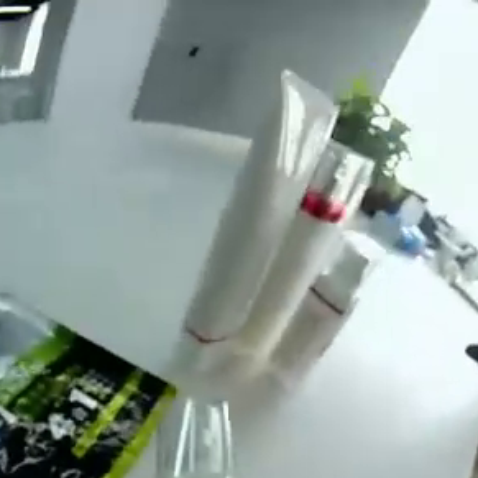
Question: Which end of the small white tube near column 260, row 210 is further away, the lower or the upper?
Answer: The lower end.

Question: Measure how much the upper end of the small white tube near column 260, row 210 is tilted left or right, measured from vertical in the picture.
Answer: 24 deg right.

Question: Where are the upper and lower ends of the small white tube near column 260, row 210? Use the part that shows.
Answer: column 316, row 83 and column 202, row 343

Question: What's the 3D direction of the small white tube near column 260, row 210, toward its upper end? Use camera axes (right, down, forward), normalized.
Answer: [0.37, -0.88, -0.32]

